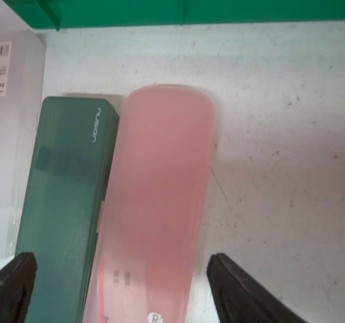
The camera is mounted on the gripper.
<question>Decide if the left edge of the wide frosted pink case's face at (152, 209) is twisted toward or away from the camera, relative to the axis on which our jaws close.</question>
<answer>away</answer>
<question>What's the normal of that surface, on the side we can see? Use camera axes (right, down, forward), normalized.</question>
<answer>x=-0.04, y=-0.11, z=-0.99</answer>
